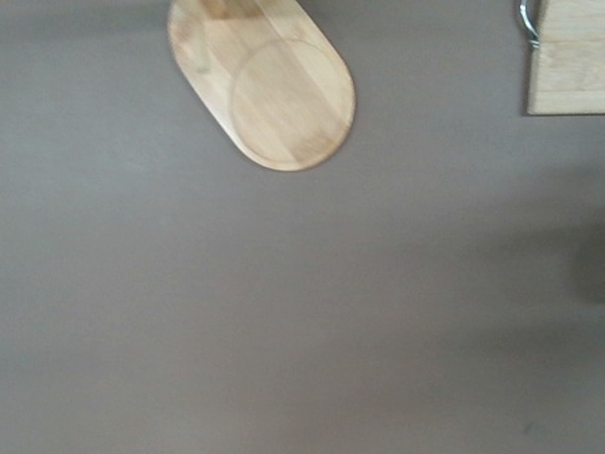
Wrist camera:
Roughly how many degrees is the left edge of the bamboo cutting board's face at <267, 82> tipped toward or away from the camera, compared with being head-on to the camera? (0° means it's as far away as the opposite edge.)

away from the camera by 5 deg

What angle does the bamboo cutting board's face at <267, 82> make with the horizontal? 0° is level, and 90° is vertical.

1 deg

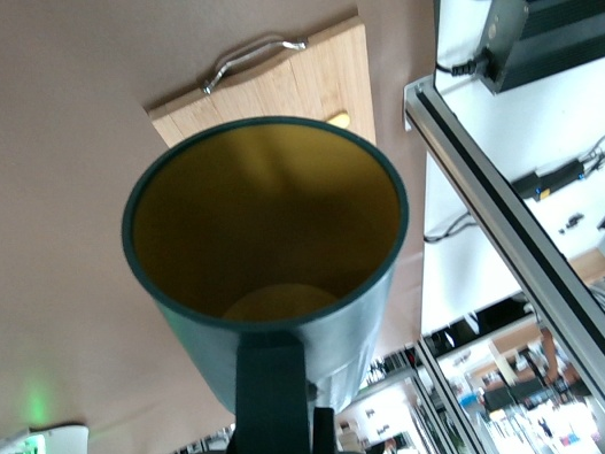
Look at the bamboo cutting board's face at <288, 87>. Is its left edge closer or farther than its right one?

closer

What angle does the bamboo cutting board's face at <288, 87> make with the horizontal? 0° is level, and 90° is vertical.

0 deg

